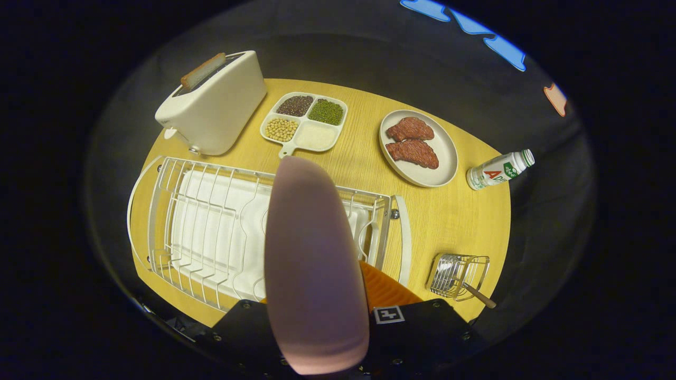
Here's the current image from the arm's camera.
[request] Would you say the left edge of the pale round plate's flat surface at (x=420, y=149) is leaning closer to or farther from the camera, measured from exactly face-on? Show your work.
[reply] Normal (right, down, forward): [0.12, -0.21, -0.97]
Result: closer
